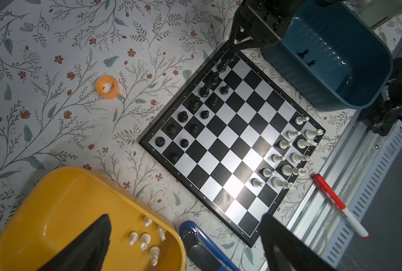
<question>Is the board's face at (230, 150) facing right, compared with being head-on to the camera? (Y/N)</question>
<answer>Y</answer>
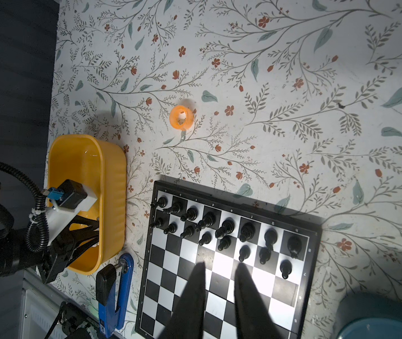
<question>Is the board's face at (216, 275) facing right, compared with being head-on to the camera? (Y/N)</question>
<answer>N</answer>
